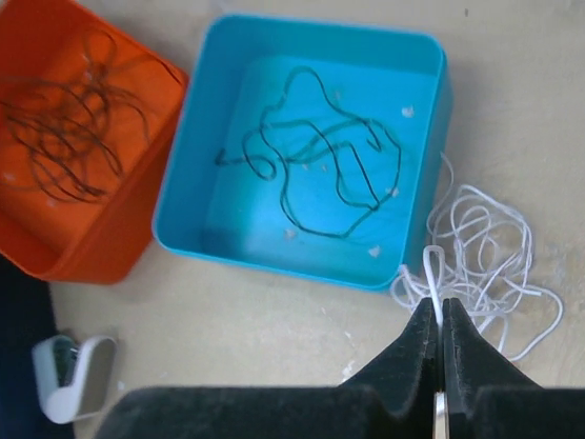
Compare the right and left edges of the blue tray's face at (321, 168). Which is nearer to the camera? right
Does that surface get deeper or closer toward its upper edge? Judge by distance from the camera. deeper
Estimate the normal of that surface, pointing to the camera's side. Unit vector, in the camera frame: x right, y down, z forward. x=-0.39, y=-0.21, z=-0.89
